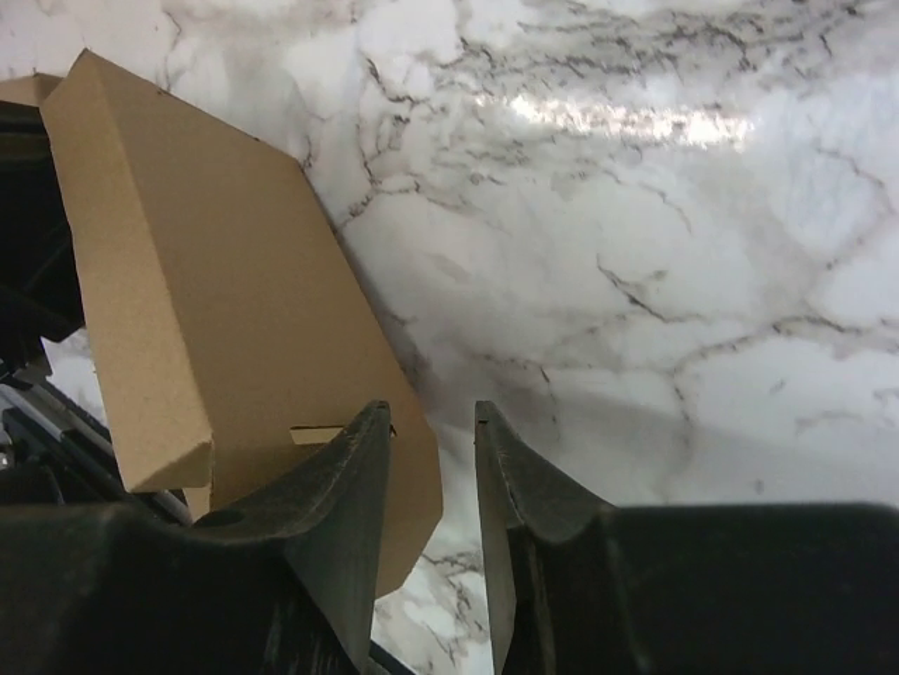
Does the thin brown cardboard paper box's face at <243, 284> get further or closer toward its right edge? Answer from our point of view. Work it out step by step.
Normal (right, down, forward): x=0.75, y=-0.55, z=-0.37
Result: further
